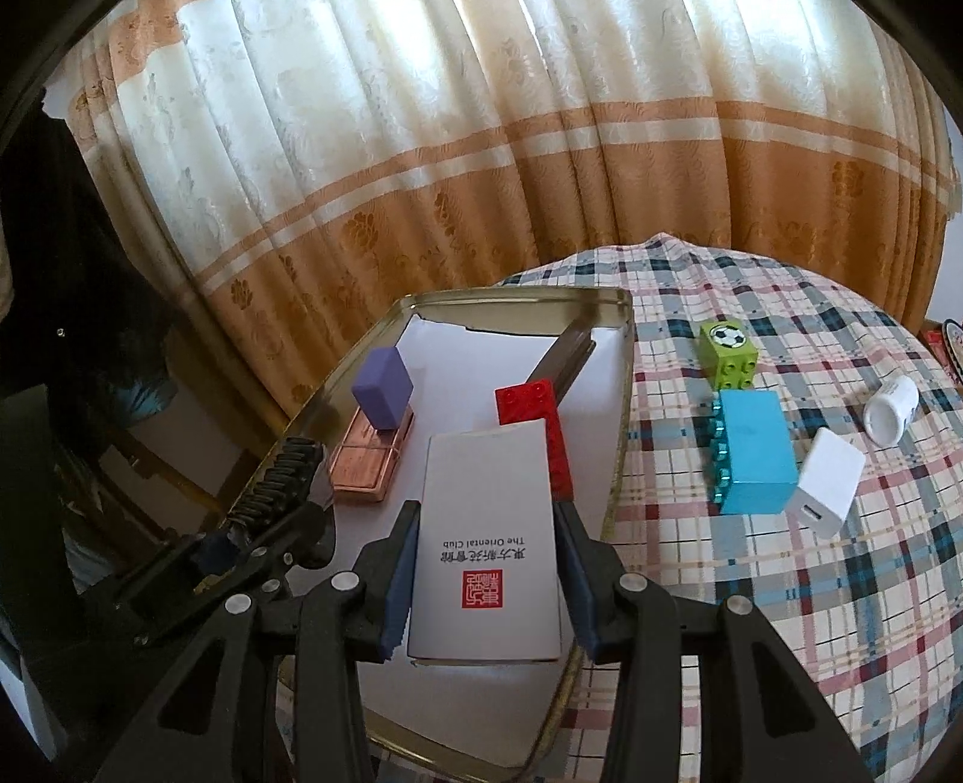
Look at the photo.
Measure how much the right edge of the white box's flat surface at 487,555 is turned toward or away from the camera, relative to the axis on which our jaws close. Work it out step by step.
Normal (right, down, forward): (-0.21, -0.67, -0.72)
Line between the fingertips: (1.00, 0.00, -0.01)
Result: Toward the camera by 12°
